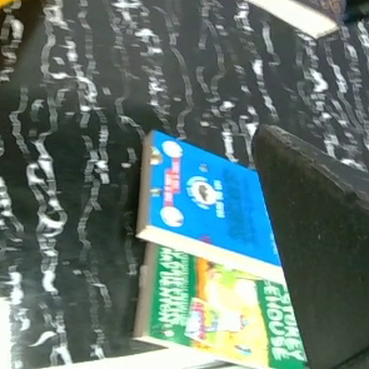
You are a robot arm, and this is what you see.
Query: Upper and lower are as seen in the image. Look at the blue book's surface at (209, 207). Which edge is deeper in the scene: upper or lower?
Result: Upper.
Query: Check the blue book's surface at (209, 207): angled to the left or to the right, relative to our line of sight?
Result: Right.
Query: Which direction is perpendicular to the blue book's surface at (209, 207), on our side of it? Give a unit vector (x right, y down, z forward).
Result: [0.53, -0.49, -0.69]
